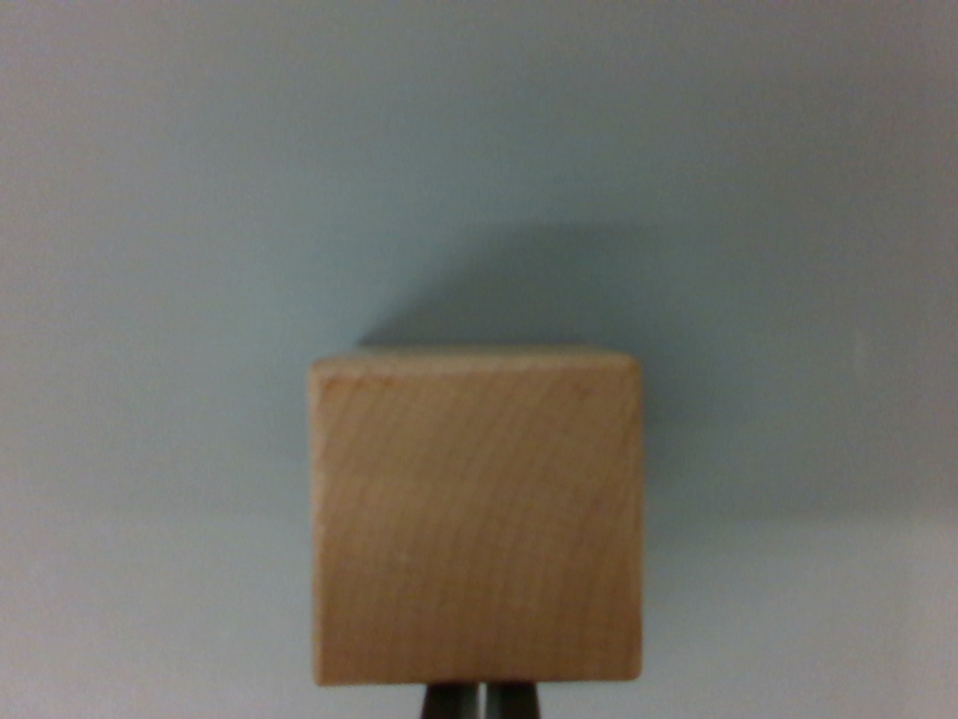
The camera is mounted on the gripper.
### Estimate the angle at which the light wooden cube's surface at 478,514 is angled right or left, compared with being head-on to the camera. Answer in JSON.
{"direction": "right", "degrees": 1}

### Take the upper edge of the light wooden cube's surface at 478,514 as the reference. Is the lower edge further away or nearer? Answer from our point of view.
Further away

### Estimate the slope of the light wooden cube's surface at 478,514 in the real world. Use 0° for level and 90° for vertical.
1 deg

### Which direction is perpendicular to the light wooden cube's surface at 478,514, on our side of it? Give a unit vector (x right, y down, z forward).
(0.02, 0.07, -1.00)

